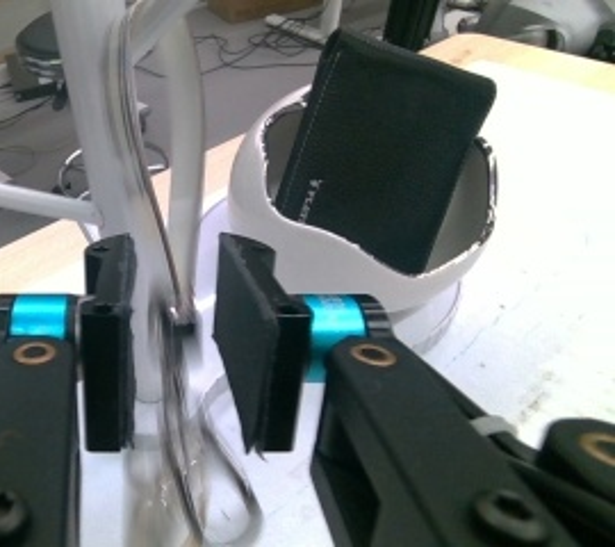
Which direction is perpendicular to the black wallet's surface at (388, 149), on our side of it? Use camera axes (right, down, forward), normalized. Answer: (0.42, 0.31, -0.85)
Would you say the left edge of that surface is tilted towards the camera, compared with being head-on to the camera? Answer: Yes.
